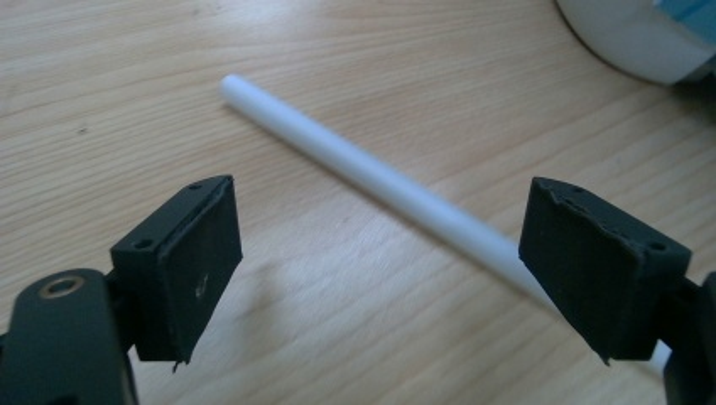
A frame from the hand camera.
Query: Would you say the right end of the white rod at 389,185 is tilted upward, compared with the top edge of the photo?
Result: No
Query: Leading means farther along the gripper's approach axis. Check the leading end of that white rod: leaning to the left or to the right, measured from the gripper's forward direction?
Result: Left
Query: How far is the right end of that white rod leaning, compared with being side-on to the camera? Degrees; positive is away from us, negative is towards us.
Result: -8
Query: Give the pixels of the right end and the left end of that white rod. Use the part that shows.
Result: 565,294 and 221,82
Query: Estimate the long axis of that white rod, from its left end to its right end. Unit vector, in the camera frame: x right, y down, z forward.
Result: [0.83, 0.53, -0.16]
